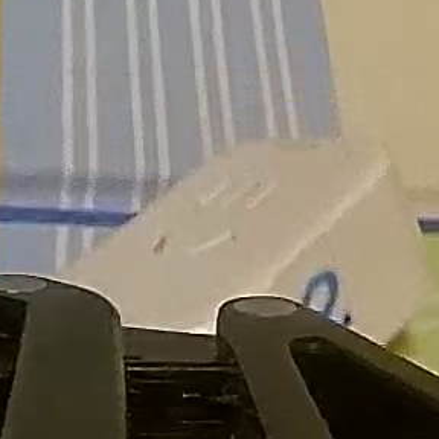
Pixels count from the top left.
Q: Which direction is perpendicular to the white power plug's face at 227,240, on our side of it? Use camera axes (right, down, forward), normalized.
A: [-0.40, -0.82, -0.42]
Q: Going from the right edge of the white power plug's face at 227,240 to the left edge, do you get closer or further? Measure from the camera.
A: Further.
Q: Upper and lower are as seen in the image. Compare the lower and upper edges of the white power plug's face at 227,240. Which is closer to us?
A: Lower.
